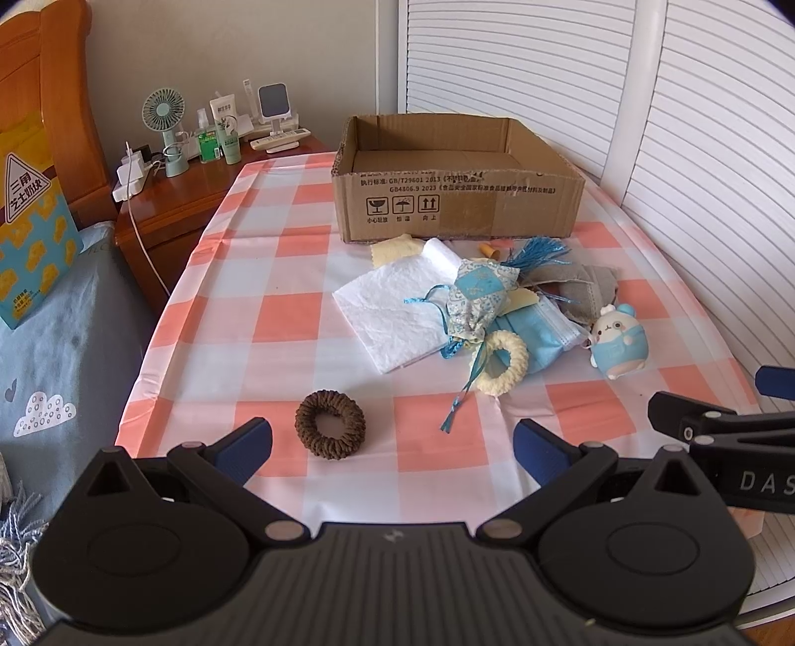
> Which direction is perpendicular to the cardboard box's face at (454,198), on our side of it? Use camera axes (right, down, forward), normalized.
(0.07, 0.73, -0.68)
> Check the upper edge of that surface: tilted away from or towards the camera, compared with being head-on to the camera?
towards
